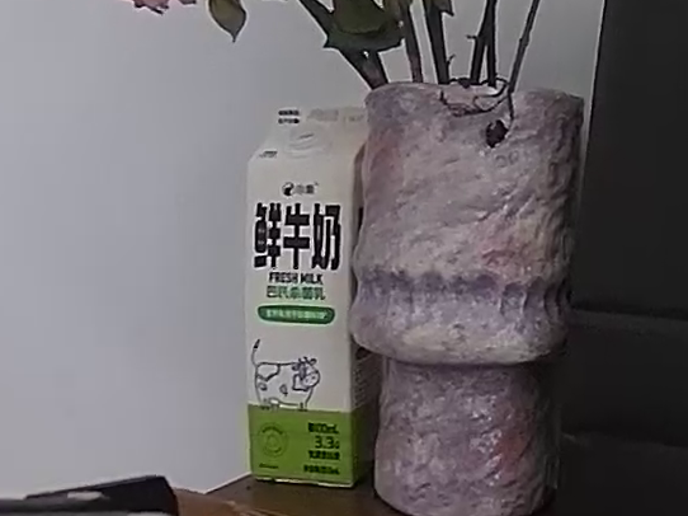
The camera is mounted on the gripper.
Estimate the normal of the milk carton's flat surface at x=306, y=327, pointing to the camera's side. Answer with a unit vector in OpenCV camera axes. (-0.34, 0.06, -0.94)
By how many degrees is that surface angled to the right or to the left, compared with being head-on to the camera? 22° left
